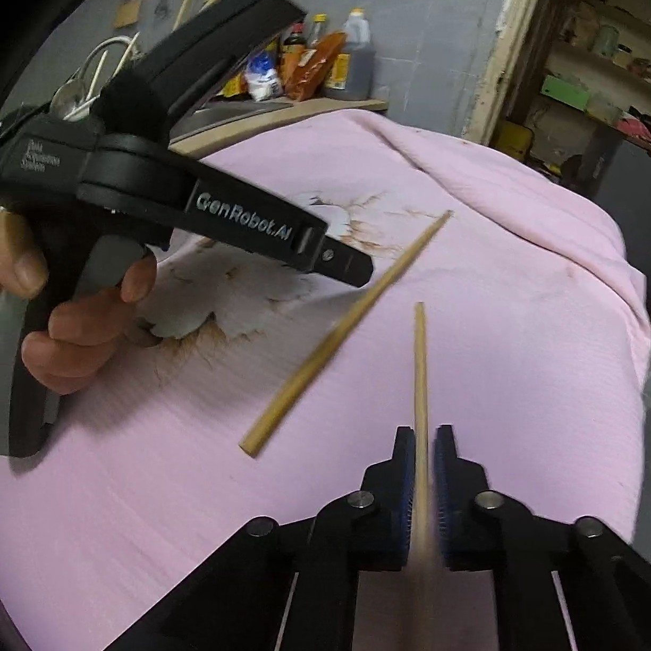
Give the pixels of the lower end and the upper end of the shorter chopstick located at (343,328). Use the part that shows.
(246,452) and (451,212)
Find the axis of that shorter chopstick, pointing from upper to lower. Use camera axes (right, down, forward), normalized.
(-0.57, 0.62, -0.55)
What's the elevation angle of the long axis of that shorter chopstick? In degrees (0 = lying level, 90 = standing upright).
1°
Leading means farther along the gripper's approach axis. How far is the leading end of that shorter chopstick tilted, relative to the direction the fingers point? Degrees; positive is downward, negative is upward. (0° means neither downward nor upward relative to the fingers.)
-31
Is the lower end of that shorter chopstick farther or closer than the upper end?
closer
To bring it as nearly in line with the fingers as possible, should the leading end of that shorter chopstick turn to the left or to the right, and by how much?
turn it 26° left
